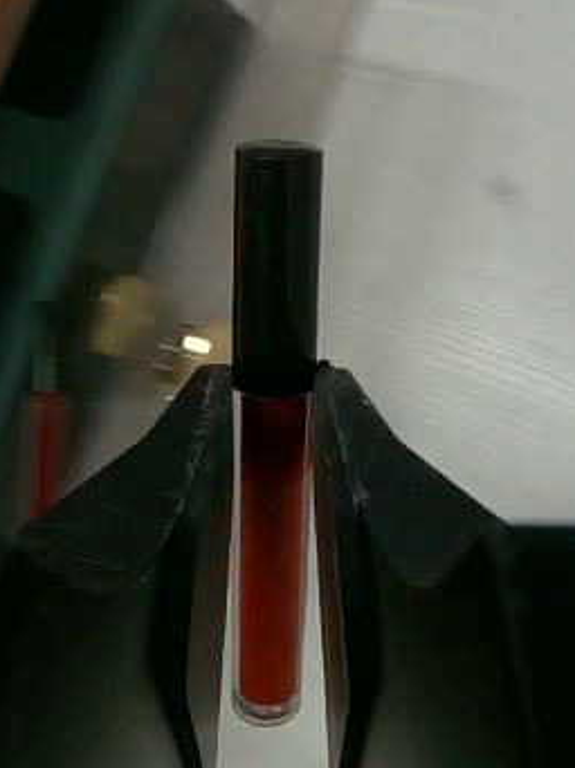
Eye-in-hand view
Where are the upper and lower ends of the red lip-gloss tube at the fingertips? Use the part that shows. (273, 142) and (272, 724)
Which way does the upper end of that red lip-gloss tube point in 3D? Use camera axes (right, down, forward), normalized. (0.01, -0.93, -0.38)
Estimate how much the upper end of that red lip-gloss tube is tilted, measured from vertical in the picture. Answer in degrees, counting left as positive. 0
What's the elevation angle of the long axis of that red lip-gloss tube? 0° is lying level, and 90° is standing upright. 26°
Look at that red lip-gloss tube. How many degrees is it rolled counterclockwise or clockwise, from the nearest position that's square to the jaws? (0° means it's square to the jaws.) Clockwise by 1°
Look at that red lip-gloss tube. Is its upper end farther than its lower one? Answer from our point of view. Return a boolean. False
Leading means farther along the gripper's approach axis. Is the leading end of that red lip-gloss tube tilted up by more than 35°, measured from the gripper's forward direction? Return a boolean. True
